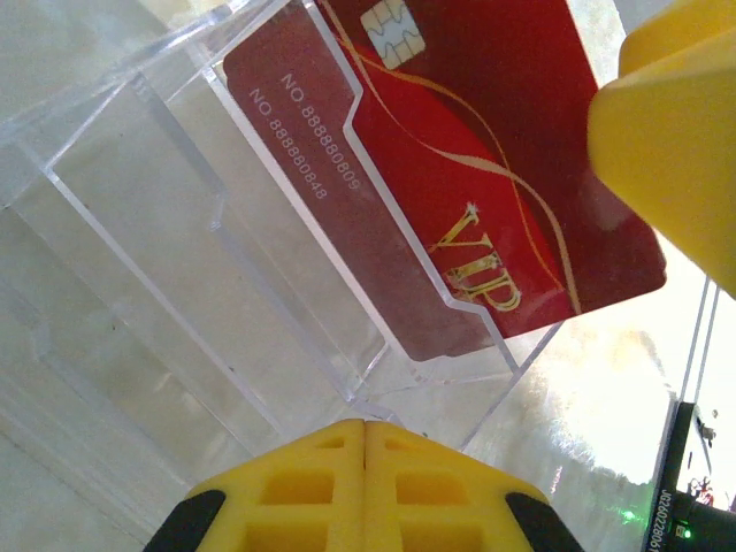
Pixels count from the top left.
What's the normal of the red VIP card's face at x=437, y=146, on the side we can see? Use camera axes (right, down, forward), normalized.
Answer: (-0.30, 0.57, -0.77)
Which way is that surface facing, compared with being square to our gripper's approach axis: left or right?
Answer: Left.
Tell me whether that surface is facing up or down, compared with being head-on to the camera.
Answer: Down.
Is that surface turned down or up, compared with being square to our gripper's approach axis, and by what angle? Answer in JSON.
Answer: {"direction": "down", "degrees": 11}
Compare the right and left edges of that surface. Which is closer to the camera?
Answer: The right edge.
